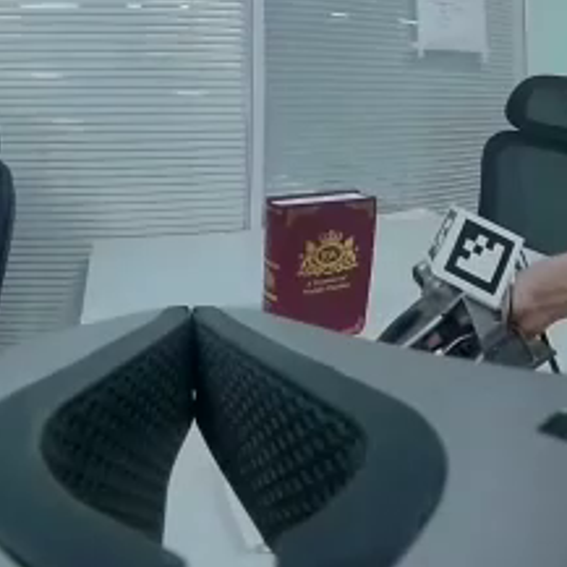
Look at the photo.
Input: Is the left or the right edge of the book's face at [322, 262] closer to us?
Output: the left edge
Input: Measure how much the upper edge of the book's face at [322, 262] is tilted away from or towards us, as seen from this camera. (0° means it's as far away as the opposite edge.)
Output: 25° towards us
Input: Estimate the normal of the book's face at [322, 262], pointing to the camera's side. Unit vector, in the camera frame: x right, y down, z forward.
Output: [0.36, 0.43, -0.83]
